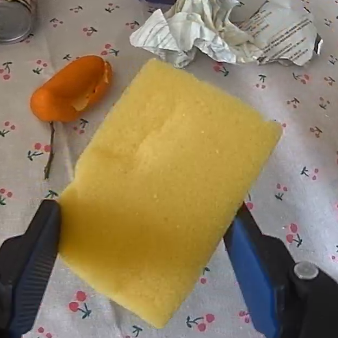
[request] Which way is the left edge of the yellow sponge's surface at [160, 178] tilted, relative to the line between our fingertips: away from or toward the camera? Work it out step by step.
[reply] Normal (right, down, forward): (-0.05, -0.22, -0.97)
Line between the fingertips: (1.00, 0.00, 0.09)
Result: Away
